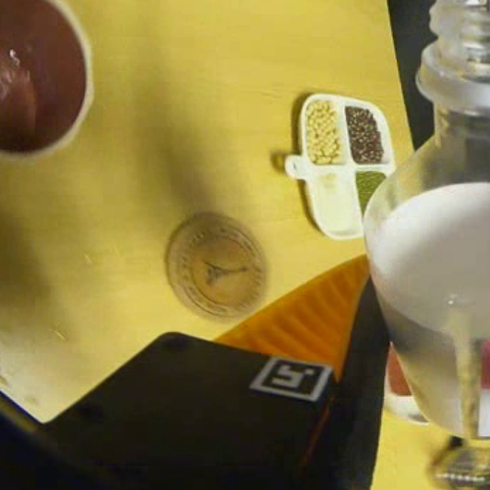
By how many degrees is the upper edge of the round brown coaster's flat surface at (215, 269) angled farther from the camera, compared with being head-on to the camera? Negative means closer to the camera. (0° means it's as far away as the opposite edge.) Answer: 1
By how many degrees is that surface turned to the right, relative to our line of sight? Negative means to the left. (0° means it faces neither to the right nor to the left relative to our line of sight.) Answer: 34
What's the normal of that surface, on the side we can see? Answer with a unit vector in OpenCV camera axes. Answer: (0.61, -0.06, -0.79)
